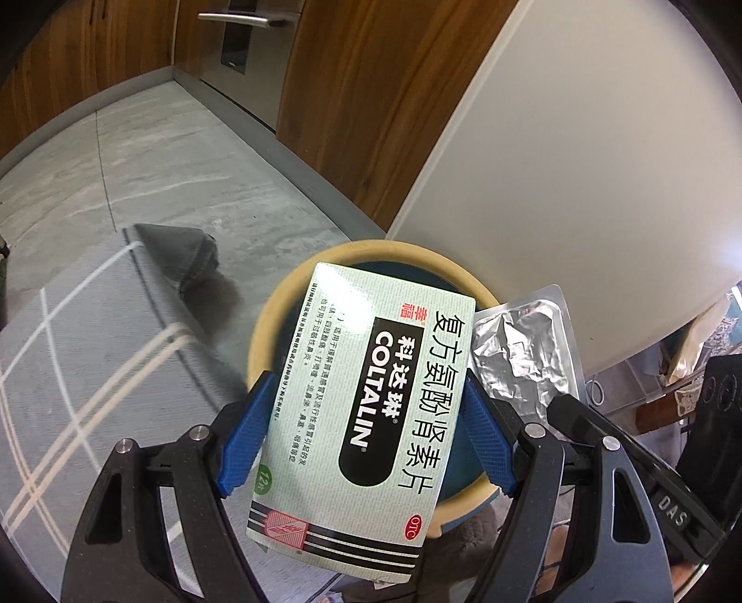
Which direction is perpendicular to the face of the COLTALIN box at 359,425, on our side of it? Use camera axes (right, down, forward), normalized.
[0.03, -0.42, -0.91]
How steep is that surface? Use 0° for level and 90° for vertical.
17 degrees
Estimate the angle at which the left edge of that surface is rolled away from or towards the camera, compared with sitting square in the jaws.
0 degrees
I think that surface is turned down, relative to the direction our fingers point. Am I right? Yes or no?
no
